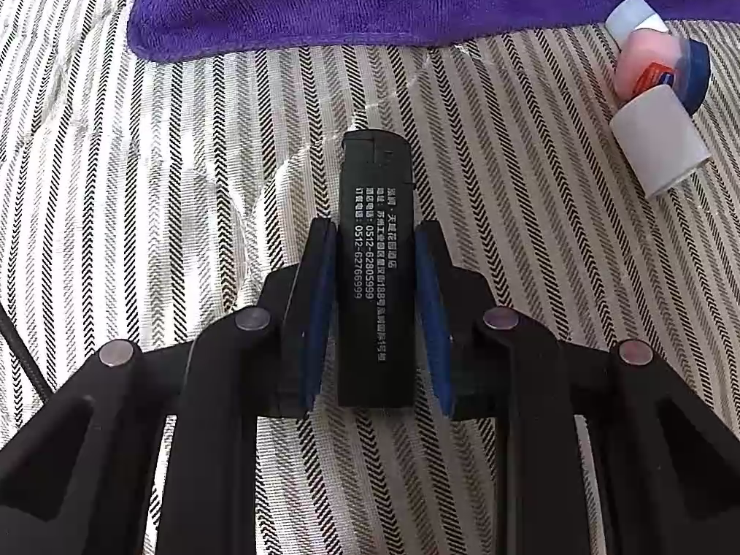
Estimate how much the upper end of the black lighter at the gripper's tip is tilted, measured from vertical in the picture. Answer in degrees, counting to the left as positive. -1
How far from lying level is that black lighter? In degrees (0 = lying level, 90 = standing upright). 3 degrees
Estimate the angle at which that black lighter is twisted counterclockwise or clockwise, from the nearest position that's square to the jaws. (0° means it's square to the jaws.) 1 degree clockwise
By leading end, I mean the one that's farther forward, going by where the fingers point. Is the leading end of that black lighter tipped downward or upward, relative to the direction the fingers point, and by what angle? 47 degrees upward
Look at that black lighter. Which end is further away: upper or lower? the upper end
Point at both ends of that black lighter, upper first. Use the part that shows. [378, 128] and [375, 409]
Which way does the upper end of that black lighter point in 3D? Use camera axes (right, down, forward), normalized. (0.01, -0.99, 0.12)
